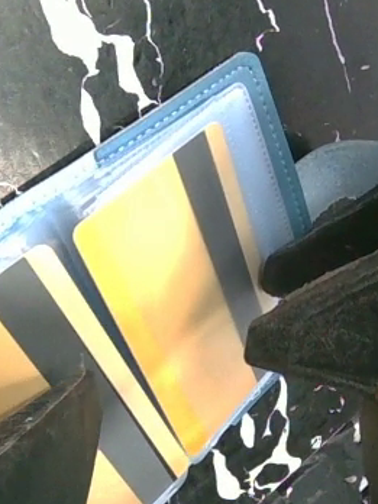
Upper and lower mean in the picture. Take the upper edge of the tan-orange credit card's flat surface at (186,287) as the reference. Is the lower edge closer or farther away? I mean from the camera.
Farther away

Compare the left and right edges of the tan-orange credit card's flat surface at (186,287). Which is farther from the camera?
Right

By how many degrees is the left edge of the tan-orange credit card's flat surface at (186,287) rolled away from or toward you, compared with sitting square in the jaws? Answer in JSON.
{"direction": "toward", "degrees": 42}

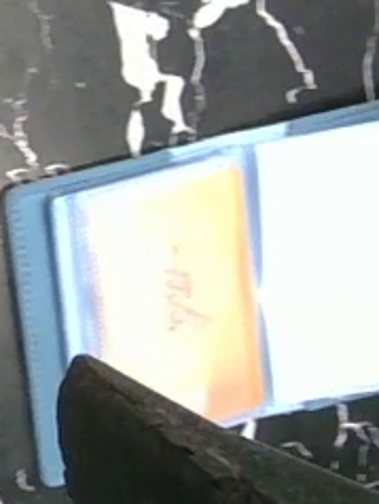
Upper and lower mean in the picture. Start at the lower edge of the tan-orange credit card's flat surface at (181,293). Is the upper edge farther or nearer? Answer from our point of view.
Nearer

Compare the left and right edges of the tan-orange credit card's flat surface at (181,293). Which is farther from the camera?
Right

